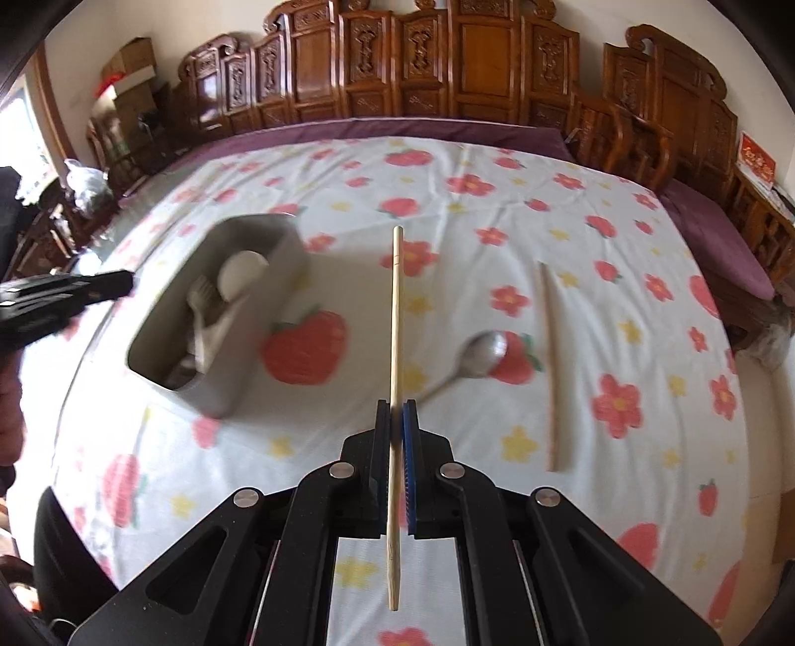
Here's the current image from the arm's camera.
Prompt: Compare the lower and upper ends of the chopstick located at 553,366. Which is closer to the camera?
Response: Lower

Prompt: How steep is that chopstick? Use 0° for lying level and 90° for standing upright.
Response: 0 degrees

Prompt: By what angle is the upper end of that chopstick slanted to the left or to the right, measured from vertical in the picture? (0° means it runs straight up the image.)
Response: Left by 2 degrees

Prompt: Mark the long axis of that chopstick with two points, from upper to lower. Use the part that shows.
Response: 543,262 and 550,471

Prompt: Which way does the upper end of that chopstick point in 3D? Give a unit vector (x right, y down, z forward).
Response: (0.22, -0.79, 0.57)

